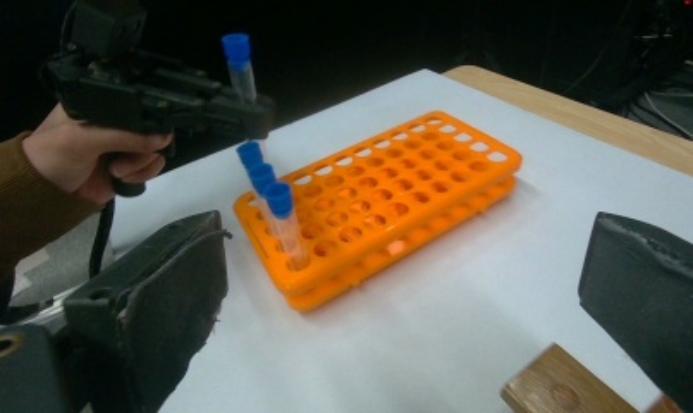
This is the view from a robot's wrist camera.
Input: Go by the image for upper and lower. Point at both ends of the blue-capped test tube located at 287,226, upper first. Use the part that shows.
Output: 274,183 and 300,269
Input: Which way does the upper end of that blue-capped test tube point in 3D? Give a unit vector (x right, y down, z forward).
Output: x=-0.08, y=-0.70, z=-0.71
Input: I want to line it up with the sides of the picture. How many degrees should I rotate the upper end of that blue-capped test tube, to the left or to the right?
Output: Turn it 16° to the right.
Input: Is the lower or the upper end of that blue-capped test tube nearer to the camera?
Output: The upper end.
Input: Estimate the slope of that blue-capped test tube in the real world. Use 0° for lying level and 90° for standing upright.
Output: 85°.
